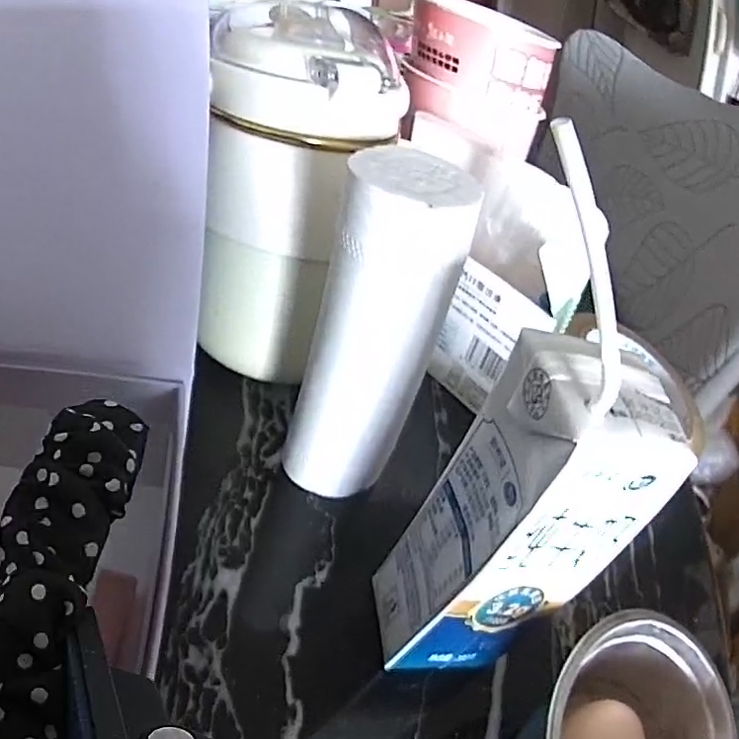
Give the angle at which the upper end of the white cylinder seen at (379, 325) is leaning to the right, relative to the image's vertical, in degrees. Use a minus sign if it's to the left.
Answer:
18
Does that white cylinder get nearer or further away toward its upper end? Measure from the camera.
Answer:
Nearer.
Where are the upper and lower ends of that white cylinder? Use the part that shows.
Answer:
(425, 152) and (315, 494)
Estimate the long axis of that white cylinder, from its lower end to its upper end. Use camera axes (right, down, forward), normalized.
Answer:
(0.29, -0.74, -0.61)
